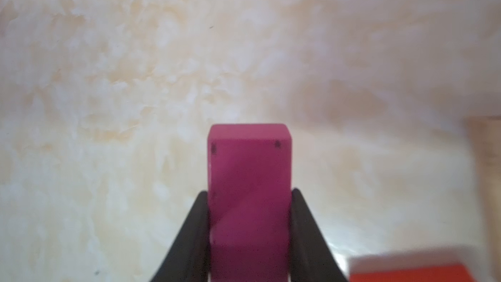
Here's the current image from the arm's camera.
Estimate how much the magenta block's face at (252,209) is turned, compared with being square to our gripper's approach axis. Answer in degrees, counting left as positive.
-2

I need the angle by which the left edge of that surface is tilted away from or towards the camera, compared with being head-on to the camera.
Towards by 4 degrees.

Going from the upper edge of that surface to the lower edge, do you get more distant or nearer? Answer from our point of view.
More distant.

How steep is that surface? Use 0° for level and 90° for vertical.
25 degrees.

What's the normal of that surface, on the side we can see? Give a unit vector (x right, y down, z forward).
[0.06, 0.33, -0.94]

